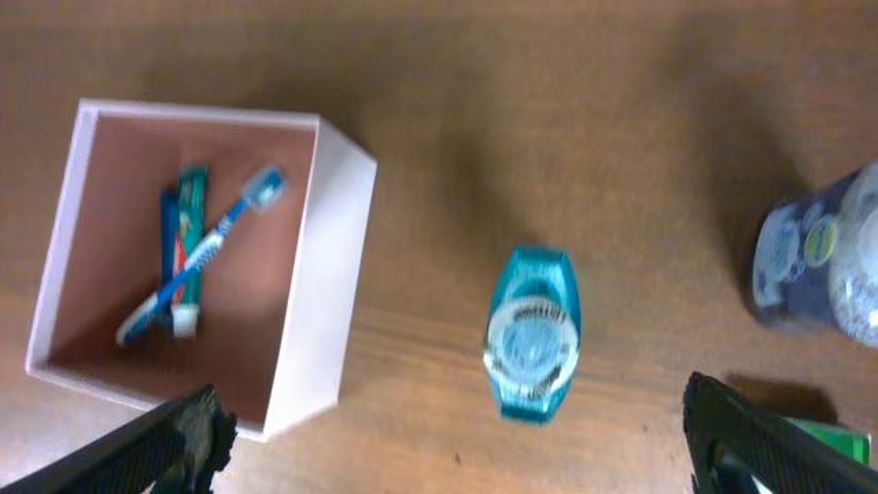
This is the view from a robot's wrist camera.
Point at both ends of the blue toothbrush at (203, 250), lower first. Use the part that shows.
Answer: (118, 345) and (277, 169)
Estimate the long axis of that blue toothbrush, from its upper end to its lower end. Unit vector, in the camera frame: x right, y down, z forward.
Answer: x=-0.64, y=0.76, z=-0.11
